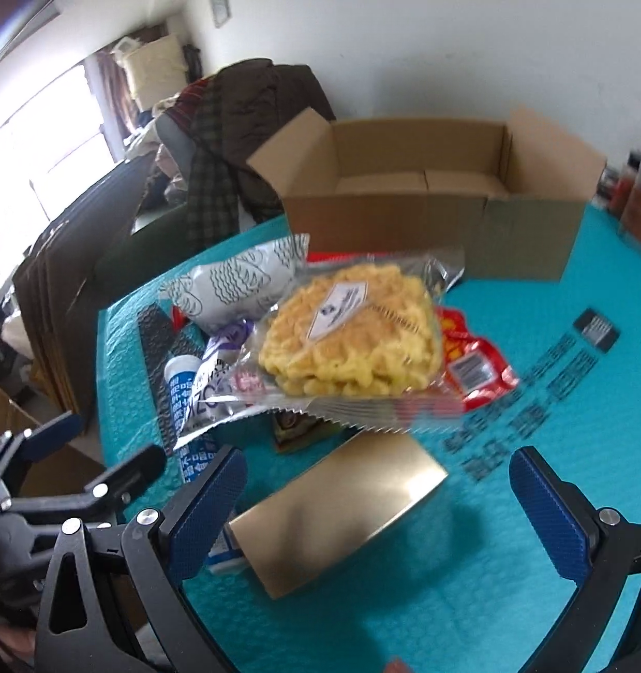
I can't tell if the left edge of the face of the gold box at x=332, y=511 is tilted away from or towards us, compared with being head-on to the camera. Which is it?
Away
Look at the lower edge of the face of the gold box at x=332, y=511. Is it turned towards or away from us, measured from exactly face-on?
Towards
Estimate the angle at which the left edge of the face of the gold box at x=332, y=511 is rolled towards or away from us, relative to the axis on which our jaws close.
Away by 4°
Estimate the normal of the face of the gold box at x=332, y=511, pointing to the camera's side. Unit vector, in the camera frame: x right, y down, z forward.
x=-0.21, y=-0.63, z=-0.75
